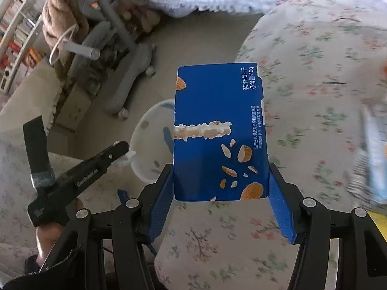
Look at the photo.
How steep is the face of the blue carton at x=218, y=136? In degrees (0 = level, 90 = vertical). 28°
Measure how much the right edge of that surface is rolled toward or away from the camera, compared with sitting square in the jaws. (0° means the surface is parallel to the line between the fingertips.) 2° toward
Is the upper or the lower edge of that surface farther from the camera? upper
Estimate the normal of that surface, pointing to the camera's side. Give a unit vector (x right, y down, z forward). (-0.18, -0.11, -0.98)
